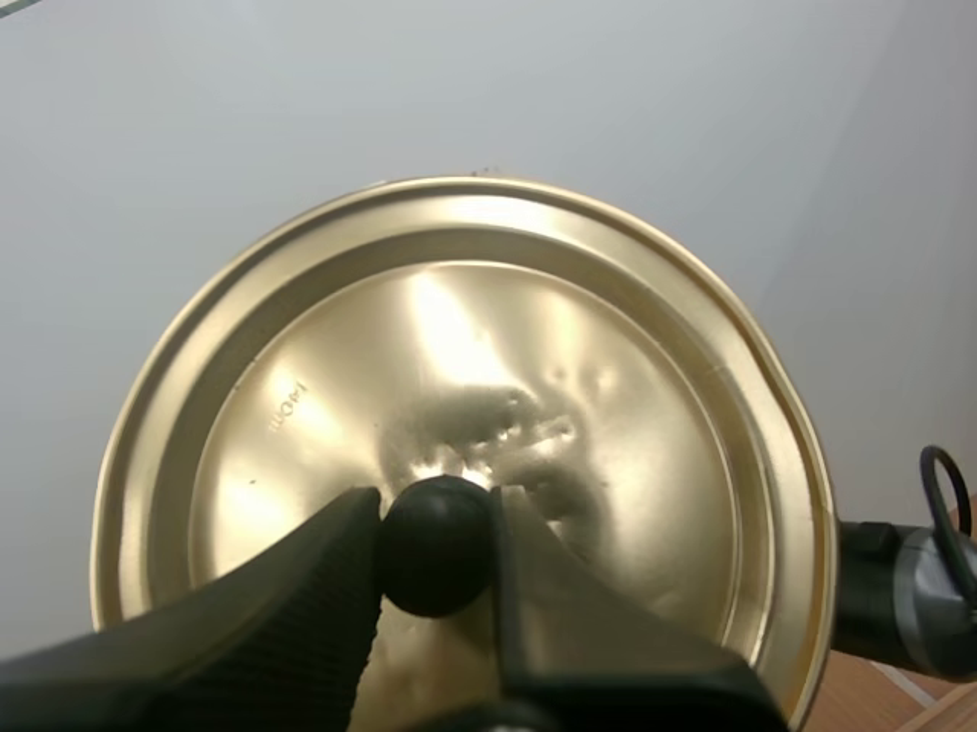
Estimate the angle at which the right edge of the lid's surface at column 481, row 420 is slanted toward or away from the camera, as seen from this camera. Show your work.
Normal (right, down, forward): x=-0.08, y=-0.13, z=-0.99
Result: 5° toward
